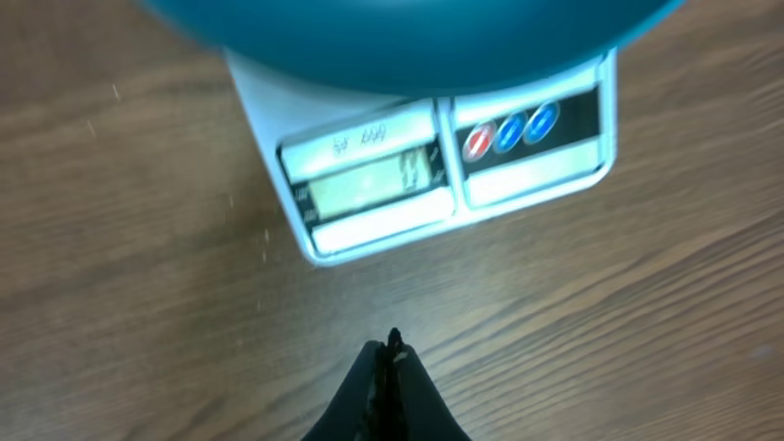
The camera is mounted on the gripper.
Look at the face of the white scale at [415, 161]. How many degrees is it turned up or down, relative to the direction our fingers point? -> 2° up
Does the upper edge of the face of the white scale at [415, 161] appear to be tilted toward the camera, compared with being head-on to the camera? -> yes
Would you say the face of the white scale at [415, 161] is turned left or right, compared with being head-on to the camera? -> right
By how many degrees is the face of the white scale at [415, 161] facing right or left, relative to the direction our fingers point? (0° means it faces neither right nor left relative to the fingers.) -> 8° right
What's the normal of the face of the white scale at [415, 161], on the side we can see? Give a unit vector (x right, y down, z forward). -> x=0.14, y=0.40, z=-0.90
